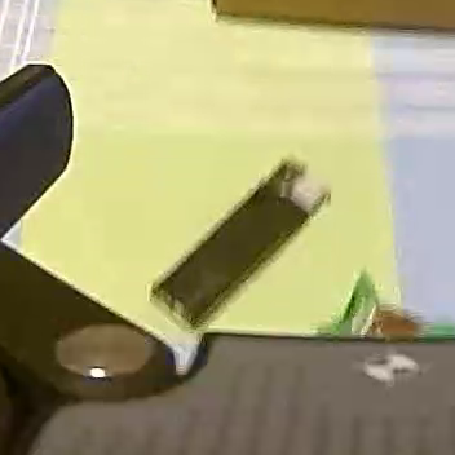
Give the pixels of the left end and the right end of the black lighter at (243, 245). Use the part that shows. (171, 314) and (313, 174)
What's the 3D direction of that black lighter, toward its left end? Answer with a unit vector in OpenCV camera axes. [-0.67, 0.66, -0.34]
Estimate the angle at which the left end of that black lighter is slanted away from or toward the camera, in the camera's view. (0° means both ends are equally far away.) Toward the camera by 20°
